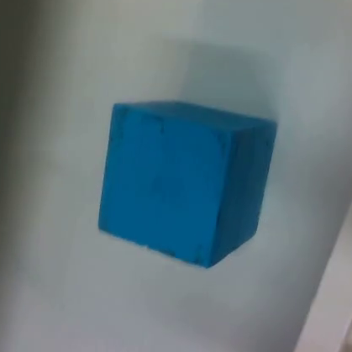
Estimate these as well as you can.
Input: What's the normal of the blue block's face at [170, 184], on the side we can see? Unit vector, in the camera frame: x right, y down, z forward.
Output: (-0.45, 0.16, -0.88)
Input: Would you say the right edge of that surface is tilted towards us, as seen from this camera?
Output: yes
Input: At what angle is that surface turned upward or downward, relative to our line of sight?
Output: downward by 11 degrees
